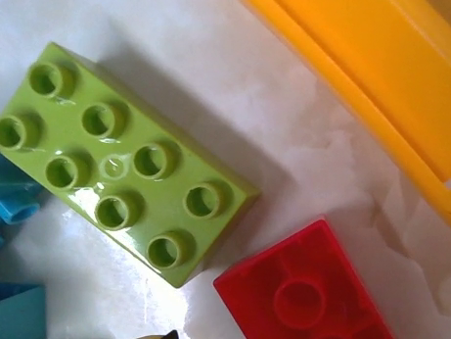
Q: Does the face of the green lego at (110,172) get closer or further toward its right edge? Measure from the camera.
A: closer
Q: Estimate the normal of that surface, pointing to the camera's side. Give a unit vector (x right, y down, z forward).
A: x=-0.24, y=-0.05, z=-0.97
